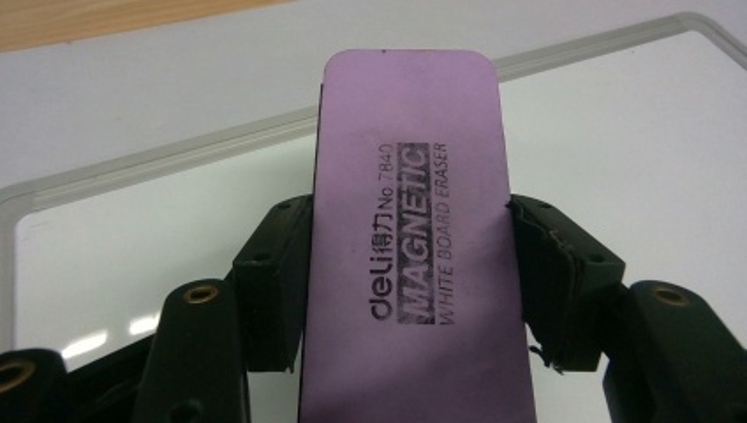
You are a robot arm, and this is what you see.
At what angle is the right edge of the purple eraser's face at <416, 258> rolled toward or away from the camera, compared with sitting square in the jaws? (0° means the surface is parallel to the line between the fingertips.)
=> 1° away.
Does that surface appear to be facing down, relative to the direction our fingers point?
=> No.
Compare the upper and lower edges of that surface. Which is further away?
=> Upper.
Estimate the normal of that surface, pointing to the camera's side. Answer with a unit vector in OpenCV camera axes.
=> x=0.01, y=-0.33, z=-0.94
